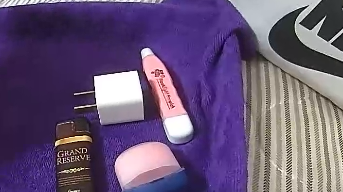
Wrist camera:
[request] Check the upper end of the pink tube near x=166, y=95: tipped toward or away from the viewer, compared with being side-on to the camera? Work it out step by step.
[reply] Ends: upper x=145, y=48; lower x=185, y=143
Axis, lower to upper (right, down, forward): (-0.29, -0.69, 0.66)
Result: Away.
